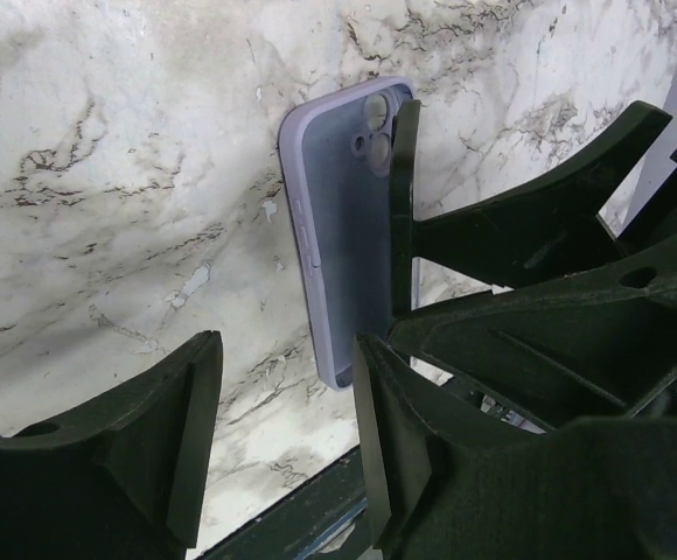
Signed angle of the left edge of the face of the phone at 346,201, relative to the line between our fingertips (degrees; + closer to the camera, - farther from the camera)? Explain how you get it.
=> Normal (right, down, forward): (0.73, 0.28, -0.63)
Line between the fingertips: (1.00, 0.00, 0.07)
Result: 43
